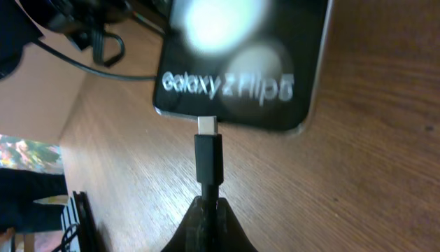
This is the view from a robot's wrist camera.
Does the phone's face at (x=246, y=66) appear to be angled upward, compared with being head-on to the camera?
yes
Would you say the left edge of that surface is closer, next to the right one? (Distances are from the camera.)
no
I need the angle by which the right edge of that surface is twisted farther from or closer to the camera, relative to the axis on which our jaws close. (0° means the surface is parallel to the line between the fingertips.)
27° closer
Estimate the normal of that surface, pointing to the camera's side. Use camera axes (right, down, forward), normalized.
(-0.43, -0.12, -0.89)
